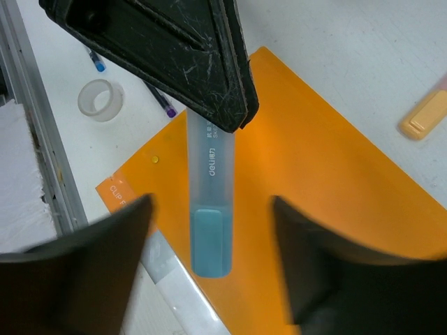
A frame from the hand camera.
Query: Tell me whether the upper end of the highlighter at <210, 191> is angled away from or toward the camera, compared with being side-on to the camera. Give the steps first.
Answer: Ends: upper <207, 108>; lower <213, 278>
Axis, lower to upper (right, down, forward): [-0.03, -0.99, -0.15]
Result: Toward
